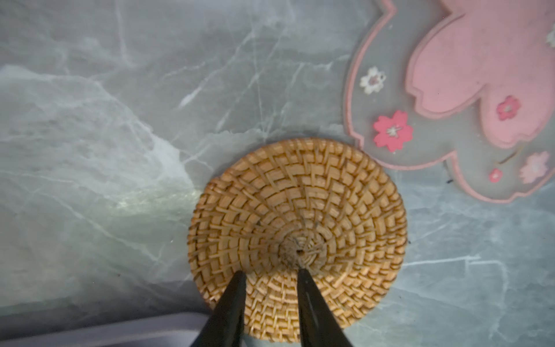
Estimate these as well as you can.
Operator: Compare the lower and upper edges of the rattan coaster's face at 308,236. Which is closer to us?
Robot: The upper edge
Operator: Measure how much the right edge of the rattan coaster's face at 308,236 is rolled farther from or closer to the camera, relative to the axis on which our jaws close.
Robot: 3° farther from the camera
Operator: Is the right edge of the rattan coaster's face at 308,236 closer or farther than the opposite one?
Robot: Farther
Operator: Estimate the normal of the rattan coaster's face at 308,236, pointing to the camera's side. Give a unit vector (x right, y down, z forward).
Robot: x=0.08, y=0.21, z=-0.98
